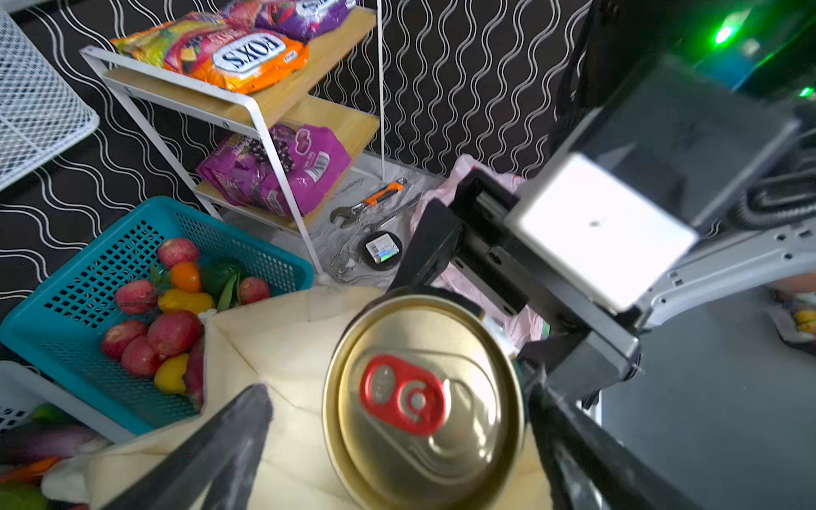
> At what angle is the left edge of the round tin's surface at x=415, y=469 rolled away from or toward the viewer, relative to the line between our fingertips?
9 degrees away.
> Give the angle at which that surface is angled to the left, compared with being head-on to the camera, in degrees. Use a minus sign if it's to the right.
6
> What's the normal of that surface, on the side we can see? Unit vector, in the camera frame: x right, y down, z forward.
x=-0.12, y=-0.26, z=-0.96
